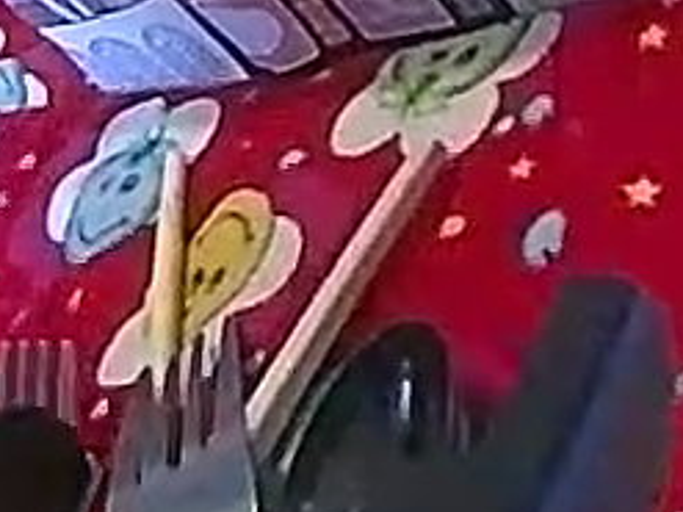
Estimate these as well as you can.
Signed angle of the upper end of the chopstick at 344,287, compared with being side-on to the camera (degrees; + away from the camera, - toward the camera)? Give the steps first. Ends: upper 438,142; lower 252,432
Axis, lower to upper (right, down, forward): x=0.53, y=-0.78, z=0.33
Result: 19
